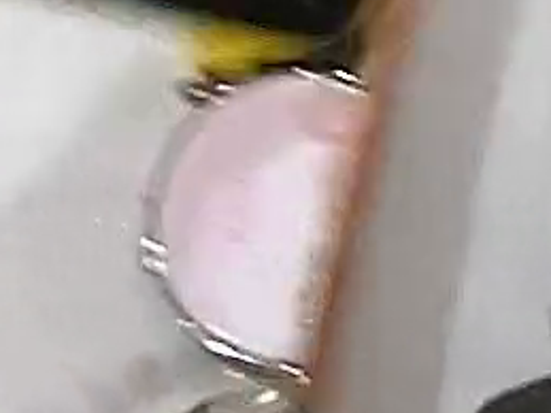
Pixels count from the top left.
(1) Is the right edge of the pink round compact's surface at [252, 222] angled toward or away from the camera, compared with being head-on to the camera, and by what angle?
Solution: 17° toward
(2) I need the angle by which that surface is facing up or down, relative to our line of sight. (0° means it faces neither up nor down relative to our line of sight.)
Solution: 21° up
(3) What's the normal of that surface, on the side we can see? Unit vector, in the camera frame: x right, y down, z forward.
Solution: x=-0.26, y=-0.36, z=-0.90
